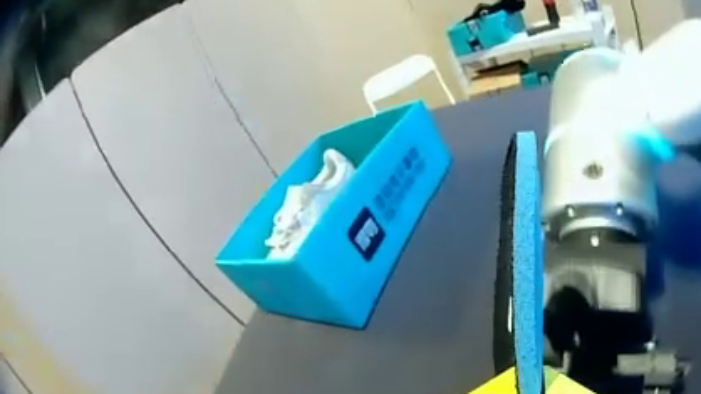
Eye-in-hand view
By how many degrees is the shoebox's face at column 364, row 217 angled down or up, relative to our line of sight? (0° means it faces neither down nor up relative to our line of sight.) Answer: 7° up.
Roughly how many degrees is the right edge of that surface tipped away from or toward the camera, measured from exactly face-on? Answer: 44° away.
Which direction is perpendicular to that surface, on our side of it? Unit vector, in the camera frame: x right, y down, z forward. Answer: (0.66, -0.12, -0.74)
